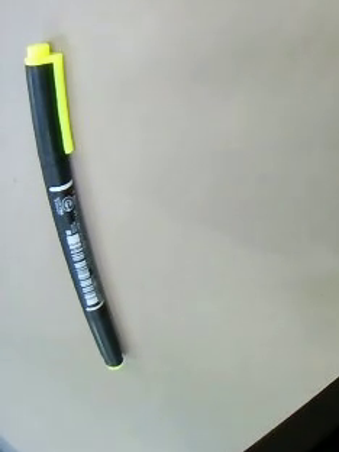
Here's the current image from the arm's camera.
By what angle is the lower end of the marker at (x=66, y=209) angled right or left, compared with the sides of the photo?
right by 13°

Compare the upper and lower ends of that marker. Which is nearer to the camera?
upper

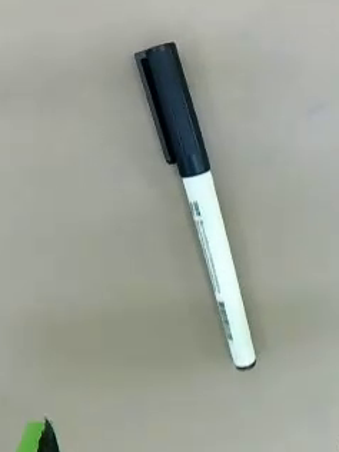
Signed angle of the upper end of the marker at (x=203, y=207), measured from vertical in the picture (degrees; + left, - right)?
16

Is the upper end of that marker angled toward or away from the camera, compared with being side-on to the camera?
toward

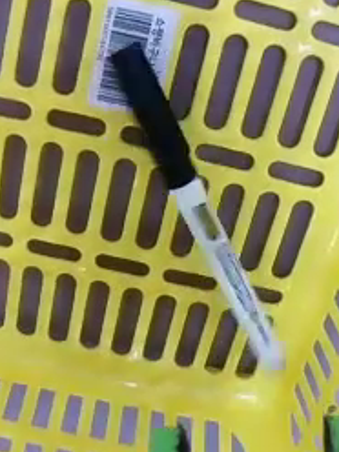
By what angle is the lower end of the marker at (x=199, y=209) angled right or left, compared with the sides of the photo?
right by 26°

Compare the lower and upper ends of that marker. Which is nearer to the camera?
upper

